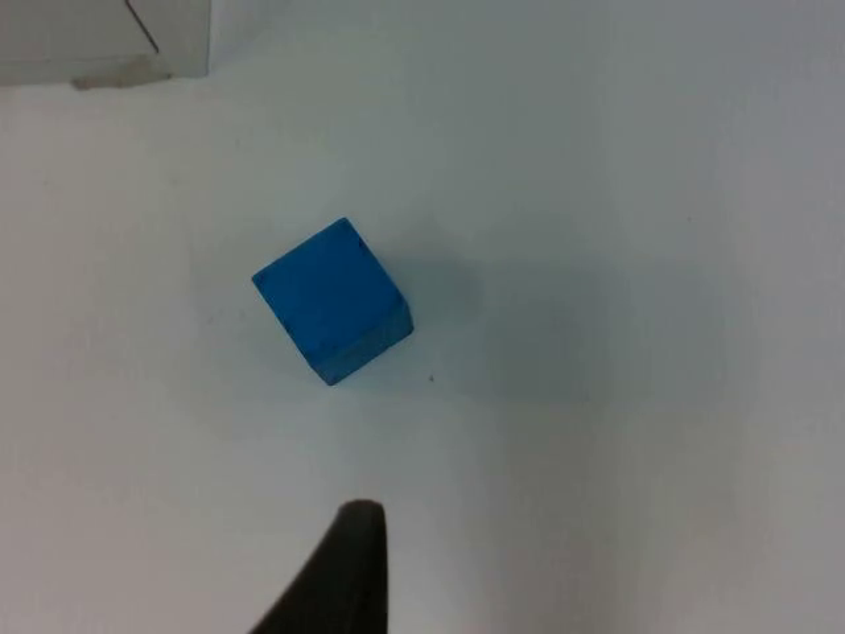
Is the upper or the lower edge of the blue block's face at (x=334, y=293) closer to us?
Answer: the lower edge
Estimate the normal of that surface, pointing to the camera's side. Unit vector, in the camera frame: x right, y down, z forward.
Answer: [-0.05, -0.26, -0.97]
